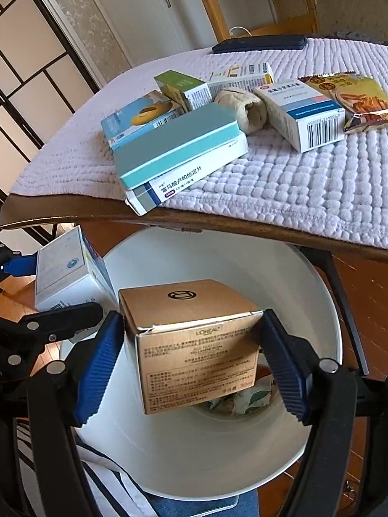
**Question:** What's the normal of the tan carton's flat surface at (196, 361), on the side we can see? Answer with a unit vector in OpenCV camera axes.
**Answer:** [0.33, 0.24, -0.91]

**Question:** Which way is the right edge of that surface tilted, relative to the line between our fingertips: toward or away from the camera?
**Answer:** Away from the camera

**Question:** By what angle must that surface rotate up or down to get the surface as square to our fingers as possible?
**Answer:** 0 degrees

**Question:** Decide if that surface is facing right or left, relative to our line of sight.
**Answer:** Right

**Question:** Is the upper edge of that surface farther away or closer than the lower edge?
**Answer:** Closer

